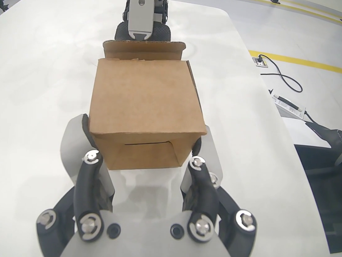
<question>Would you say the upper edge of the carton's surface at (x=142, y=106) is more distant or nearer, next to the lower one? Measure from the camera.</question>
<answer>More distant.</answer>
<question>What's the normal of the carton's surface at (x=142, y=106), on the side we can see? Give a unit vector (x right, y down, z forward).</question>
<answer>x=0.15, y=-0.52, z=-0.84</answer>
